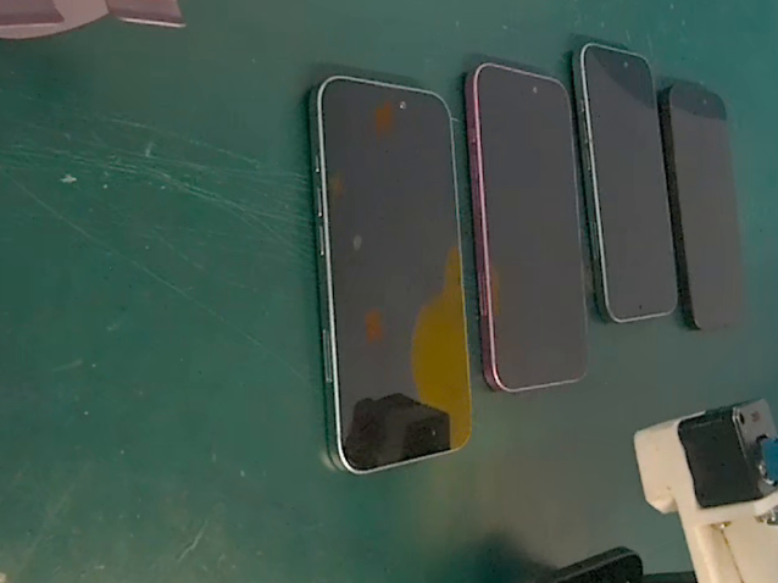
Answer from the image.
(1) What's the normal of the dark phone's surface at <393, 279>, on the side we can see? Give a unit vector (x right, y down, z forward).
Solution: x=0.64, y=-0.10, z=-0.76
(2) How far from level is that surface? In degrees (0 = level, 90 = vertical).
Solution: 1°
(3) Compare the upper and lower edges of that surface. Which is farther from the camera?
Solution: the upper edge
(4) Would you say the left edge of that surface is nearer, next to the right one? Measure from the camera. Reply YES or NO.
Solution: YES
